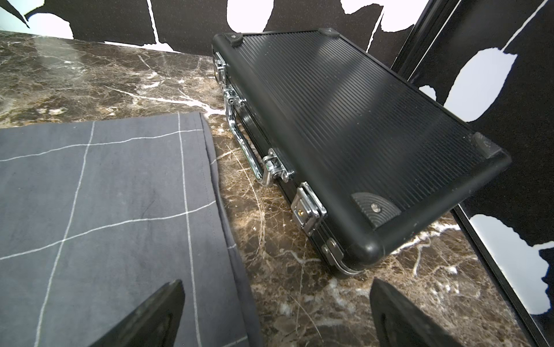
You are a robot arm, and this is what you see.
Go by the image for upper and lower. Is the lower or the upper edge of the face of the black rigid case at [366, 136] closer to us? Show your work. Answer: Normal (right, down, forward): x=0.14, y=-0.61, z=-0.78
Result: Lower.
